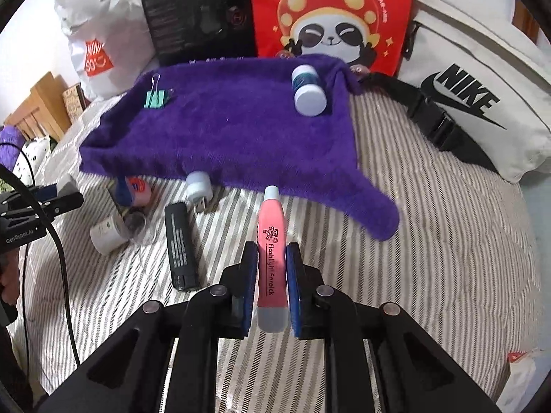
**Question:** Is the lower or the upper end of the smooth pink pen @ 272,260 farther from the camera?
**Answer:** the upper end

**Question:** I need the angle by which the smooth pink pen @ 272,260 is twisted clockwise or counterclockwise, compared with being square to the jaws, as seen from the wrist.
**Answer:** 2 deg counterclockwise

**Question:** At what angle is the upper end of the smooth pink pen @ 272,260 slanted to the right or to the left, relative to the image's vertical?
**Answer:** 1 deg to the left

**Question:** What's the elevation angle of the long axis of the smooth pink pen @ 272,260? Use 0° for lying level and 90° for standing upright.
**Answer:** 6 deg

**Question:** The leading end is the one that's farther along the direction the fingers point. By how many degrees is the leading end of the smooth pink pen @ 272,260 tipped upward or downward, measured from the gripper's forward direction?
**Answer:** 48 deg upward

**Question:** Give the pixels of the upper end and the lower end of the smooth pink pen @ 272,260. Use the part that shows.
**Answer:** 271,186 and 274,333

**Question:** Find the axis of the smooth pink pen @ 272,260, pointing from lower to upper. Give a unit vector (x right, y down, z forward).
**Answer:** x=-0.03, y=-0.91, z=0.41

